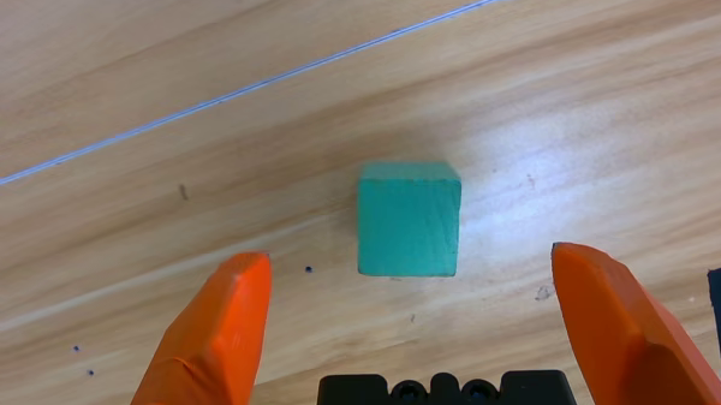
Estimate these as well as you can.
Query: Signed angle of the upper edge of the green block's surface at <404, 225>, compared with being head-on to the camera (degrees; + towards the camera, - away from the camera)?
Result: 16
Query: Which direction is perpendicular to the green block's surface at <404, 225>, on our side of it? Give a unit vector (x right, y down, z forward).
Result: (-0.06, 0.23, -0.97)
